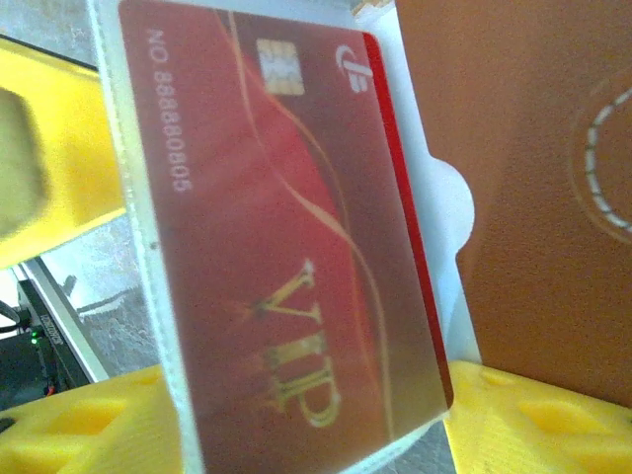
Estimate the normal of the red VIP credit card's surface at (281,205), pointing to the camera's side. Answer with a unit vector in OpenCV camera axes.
x=0.51, y=-0.09, z=-0.85
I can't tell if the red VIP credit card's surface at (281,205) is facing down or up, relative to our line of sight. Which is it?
up
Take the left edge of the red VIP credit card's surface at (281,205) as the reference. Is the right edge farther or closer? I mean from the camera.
farther
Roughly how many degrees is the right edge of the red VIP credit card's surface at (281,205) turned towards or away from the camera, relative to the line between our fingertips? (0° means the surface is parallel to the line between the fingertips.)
away by 31°
